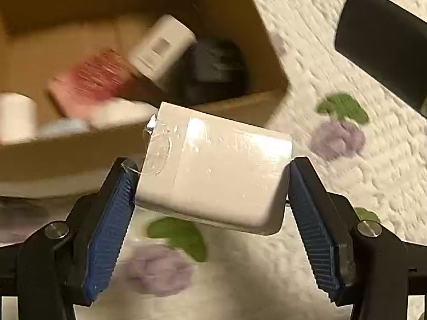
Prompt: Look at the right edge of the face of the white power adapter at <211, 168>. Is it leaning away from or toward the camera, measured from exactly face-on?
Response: away

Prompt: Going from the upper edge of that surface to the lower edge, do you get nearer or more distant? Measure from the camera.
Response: nearer

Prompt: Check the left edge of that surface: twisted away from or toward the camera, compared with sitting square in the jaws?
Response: toward

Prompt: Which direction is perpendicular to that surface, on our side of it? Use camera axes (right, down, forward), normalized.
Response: x=0.17, y=-0.28, z=-0.94

